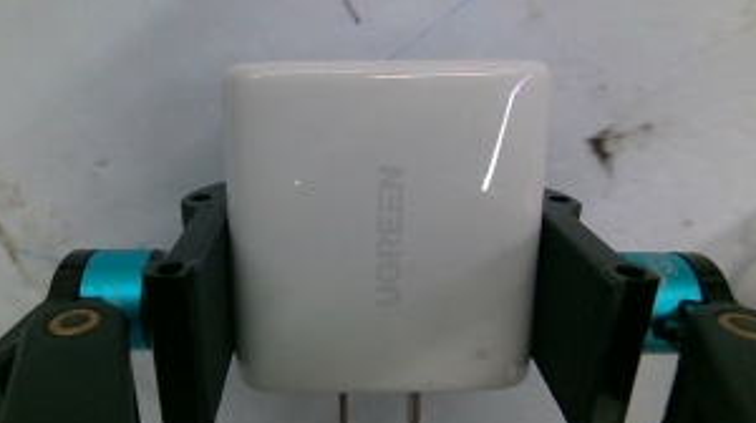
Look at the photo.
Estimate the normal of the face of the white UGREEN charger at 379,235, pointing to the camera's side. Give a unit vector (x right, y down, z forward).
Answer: [0.08, 0.19, -0.98]
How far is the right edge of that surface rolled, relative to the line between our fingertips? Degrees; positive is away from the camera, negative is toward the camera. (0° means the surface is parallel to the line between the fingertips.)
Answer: -1
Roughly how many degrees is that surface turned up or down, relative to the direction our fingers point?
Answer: 7 degrees up
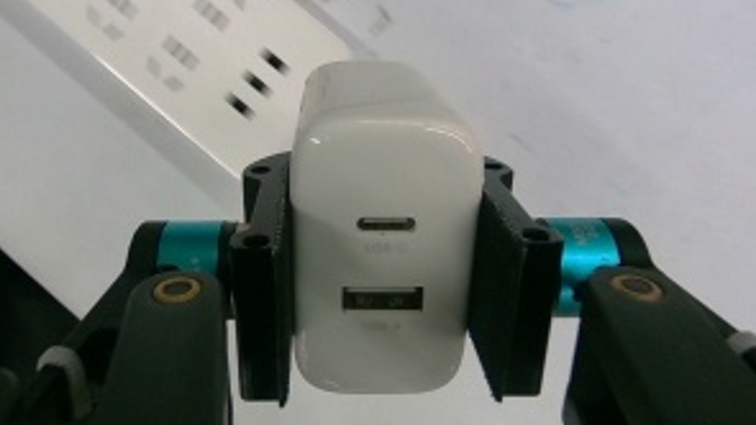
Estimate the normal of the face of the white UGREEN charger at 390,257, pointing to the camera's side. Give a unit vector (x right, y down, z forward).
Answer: [0.10, 0.37, -0.92]
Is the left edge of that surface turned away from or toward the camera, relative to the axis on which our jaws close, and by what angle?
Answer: 0 degrees
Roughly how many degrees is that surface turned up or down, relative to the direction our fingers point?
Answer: 0 degrees
